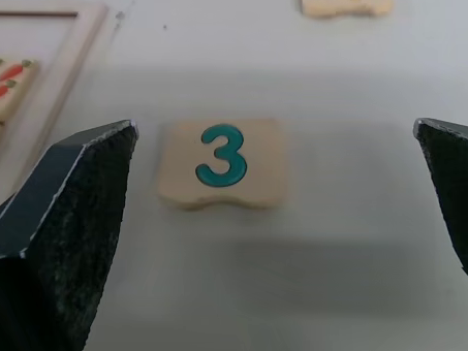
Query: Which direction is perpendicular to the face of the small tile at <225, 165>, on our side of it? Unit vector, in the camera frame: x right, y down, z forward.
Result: (-0.05, -0.47, -0.88)
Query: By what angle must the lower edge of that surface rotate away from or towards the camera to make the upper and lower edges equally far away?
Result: turn it away from the camera by 30 degrees
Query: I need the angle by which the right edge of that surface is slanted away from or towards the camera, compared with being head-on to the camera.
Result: towards the camera by 4 degrees
